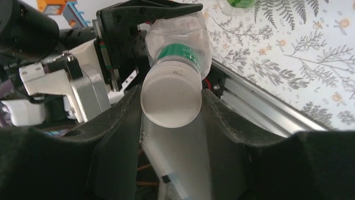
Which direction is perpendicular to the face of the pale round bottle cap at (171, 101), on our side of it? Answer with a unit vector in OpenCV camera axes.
[-0.03, 0.50, -0.87]
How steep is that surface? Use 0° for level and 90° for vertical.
59 degrees.
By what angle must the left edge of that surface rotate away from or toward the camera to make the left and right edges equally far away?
Turn it 3 degrees toward the camera.
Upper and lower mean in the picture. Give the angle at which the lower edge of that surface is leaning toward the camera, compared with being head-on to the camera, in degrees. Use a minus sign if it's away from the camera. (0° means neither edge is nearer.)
-30
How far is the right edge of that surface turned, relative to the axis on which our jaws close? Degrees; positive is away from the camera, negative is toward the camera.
-2
